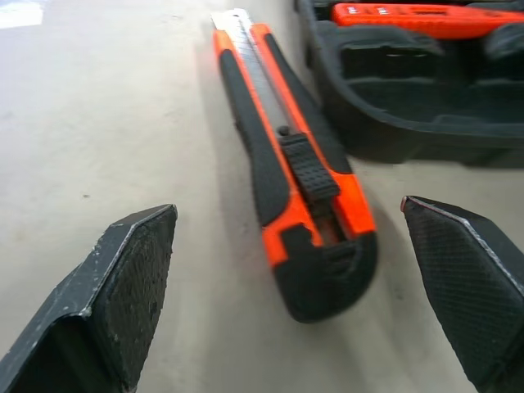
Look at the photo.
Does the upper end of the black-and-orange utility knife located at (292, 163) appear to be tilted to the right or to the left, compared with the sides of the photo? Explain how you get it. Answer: Ends: upper (231, 7); lower (350, 310)
Result: Left
